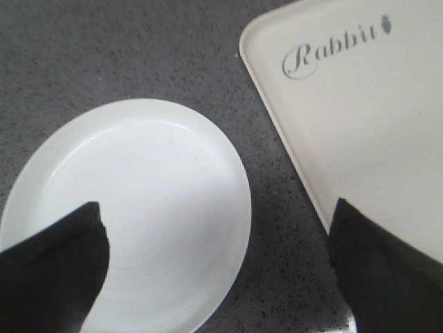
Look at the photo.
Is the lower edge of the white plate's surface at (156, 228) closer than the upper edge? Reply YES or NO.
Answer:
YES
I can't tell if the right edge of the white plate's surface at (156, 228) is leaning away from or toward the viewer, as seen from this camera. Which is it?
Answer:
toward
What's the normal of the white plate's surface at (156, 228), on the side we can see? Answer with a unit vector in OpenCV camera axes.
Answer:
[-0.17, -0.34, -0.93]
